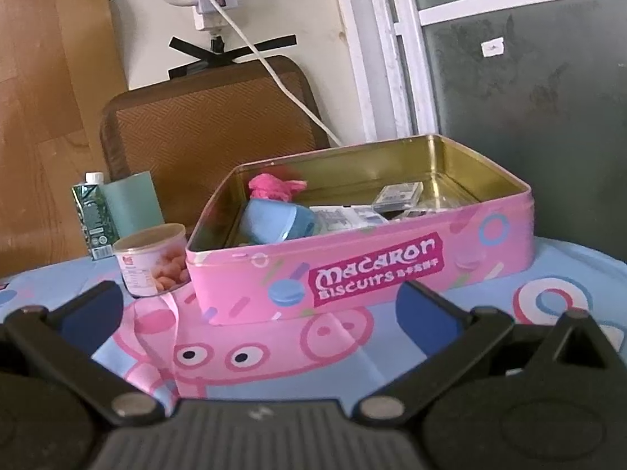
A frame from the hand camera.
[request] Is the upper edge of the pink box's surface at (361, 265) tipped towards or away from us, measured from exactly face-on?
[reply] towards us
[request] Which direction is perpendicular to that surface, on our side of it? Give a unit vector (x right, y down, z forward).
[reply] (0.02, 0.38, -0.92)
